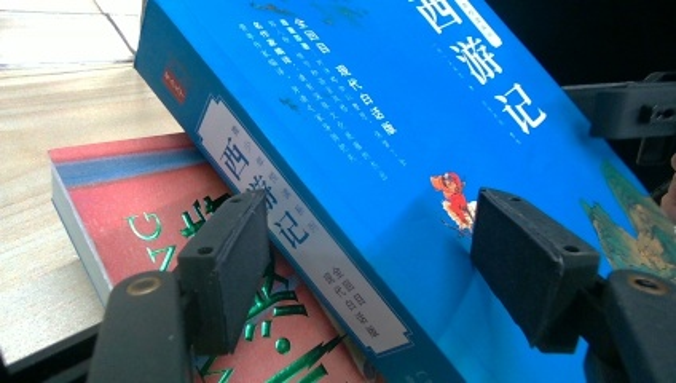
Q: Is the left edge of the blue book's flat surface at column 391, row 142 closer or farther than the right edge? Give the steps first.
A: Normal (right, down, forward): x=0.42, y=-0.45, z=-0.79
Result: Closer.
